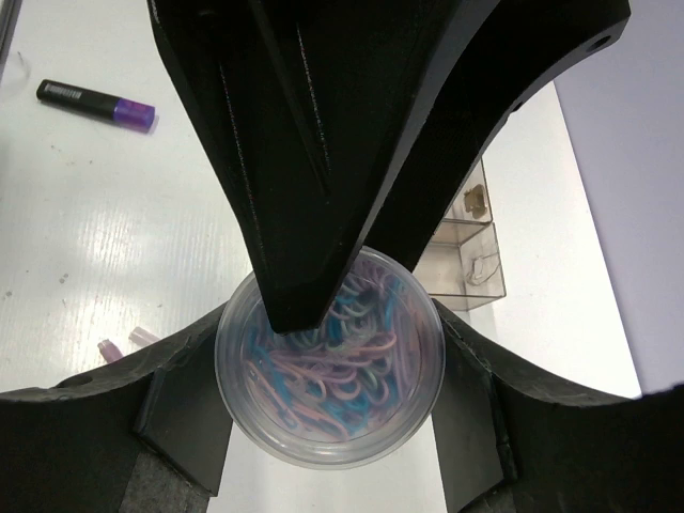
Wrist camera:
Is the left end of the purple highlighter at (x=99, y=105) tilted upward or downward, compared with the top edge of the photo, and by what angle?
16 degrees up
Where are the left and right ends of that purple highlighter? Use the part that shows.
(x=37, y=88) and (x=153, y=120)
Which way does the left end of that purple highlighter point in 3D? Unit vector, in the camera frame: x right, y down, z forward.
(-0.96, -0.24, -0.15)
